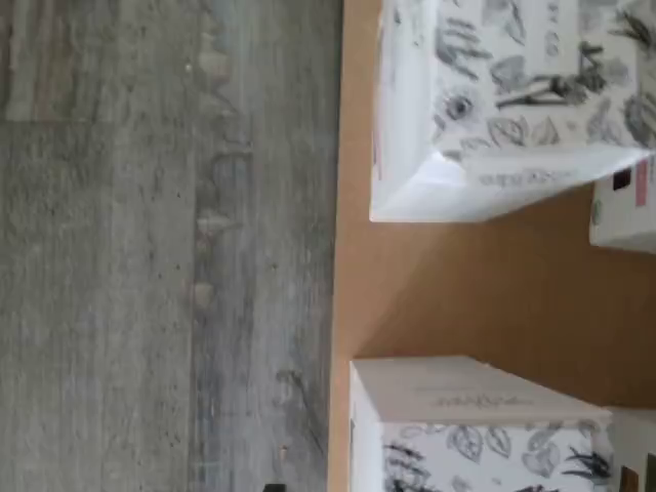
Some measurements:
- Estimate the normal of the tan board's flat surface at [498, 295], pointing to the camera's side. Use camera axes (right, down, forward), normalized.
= [-0.02, -0.08, -1.00]
